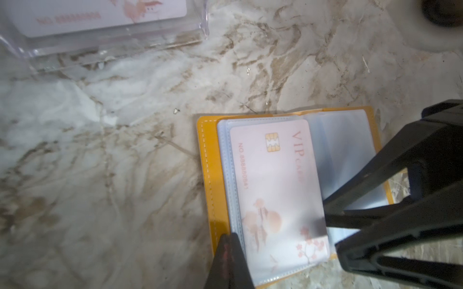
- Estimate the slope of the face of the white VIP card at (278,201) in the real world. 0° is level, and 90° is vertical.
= 8 deg.
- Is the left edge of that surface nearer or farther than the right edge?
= Nearer.
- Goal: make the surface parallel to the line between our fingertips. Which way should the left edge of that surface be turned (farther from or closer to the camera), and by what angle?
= Turn it 10 deg farther from the camera.
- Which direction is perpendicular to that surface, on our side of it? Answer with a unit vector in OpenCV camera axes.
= [0.21, -0.15, -0.97]
